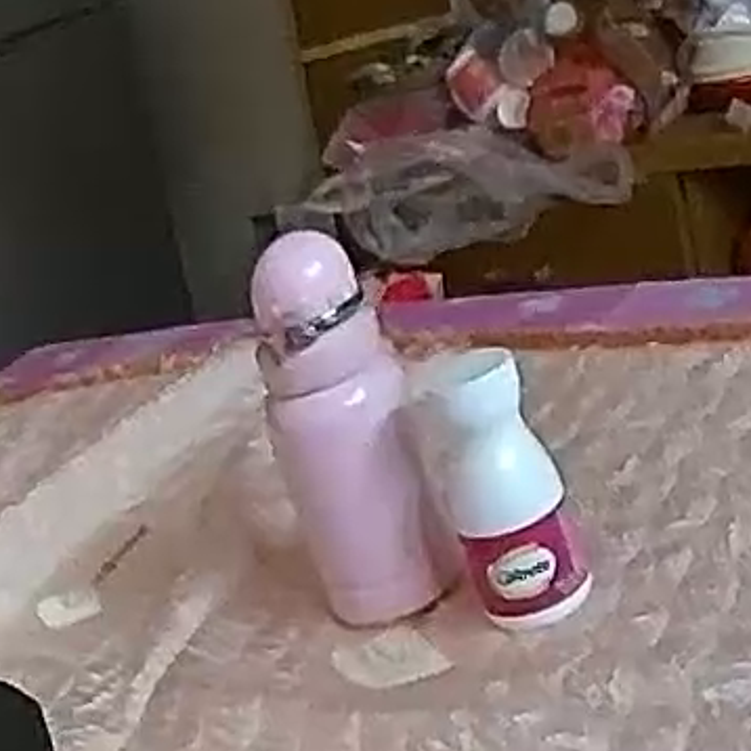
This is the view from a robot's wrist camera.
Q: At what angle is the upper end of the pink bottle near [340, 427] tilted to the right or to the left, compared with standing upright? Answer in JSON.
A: {"direction": "right", "degrees": 3}
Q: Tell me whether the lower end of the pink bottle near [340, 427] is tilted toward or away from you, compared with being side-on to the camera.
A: Away.
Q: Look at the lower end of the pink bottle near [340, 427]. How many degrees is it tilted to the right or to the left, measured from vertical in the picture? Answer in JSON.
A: {"direction": "right", "degrees": 14}
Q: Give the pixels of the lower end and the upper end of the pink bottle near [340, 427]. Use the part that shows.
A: [397, 620] and [297, 231]
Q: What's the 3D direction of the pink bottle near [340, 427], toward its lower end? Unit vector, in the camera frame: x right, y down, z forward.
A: (0.25, 0.95, 0.20)
